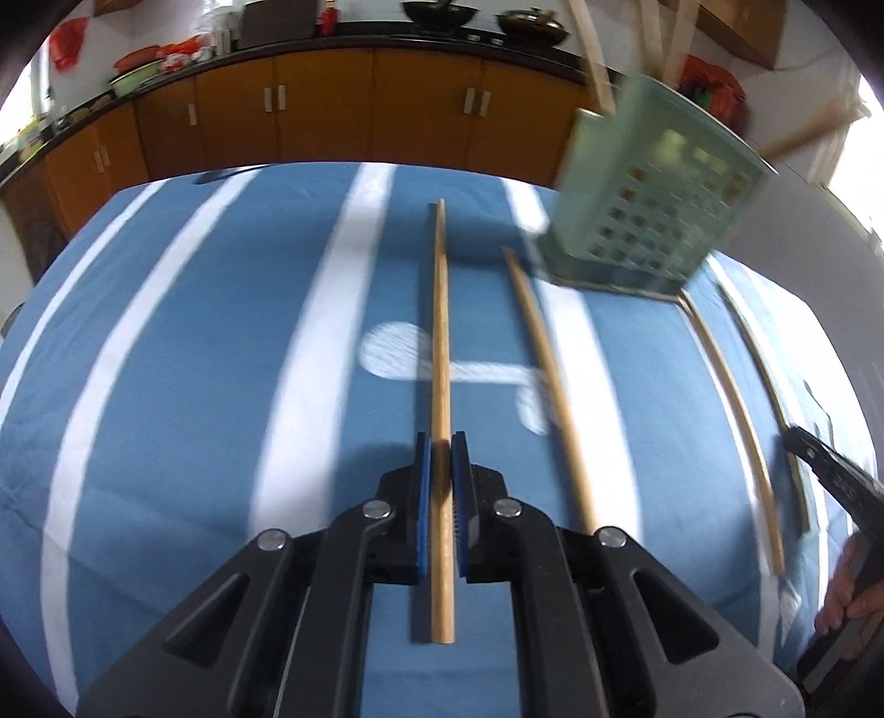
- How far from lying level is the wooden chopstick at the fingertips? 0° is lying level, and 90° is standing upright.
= 1°
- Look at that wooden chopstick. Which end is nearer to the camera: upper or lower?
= lower
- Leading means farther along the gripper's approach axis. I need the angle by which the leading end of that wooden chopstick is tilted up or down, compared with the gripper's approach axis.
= 38° up
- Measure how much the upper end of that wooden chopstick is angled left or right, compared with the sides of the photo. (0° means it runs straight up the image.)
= 0°
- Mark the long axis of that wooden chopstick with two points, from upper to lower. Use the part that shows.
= (440, 199) and (442, 643)
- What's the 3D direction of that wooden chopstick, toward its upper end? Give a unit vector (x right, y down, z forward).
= (-0.01, -0.80, 0.60)
